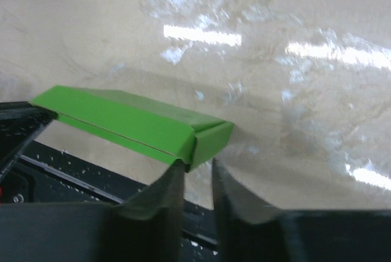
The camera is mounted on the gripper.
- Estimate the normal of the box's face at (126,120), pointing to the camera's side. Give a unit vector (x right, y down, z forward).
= [-0.13, -0.62, -0.77]
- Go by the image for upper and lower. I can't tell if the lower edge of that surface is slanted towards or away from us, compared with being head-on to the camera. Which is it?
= towards
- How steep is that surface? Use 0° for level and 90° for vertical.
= 48°
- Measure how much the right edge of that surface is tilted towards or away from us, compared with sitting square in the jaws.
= towards by 7°
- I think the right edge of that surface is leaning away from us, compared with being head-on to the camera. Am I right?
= no
